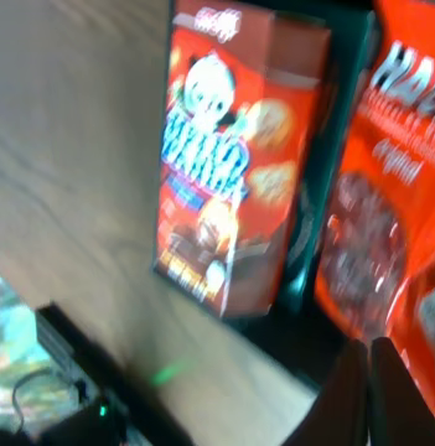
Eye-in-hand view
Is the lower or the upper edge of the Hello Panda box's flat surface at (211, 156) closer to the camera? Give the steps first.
Normal (right, down, forward): (-0.75, 0.22, -0.63)
Result: Upper

